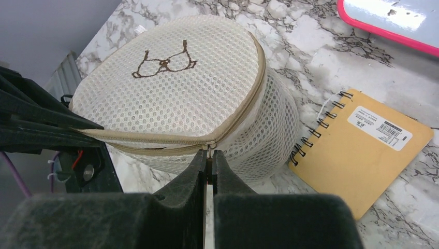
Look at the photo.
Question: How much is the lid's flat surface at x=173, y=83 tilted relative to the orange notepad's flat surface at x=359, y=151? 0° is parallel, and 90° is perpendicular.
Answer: 24 degrees

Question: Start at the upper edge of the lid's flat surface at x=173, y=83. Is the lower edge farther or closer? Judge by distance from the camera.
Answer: Closer

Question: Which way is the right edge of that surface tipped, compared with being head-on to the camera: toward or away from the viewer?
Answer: Toward

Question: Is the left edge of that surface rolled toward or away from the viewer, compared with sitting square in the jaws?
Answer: Away

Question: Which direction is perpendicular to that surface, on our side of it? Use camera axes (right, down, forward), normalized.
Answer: x=-0.19, y=-0.53, z=-0.83

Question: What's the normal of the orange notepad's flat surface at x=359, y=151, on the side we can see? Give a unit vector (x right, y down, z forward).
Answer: x=-0.48, y=-0.23, z=-0.85

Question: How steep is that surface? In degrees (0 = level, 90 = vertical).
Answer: 3 degrees

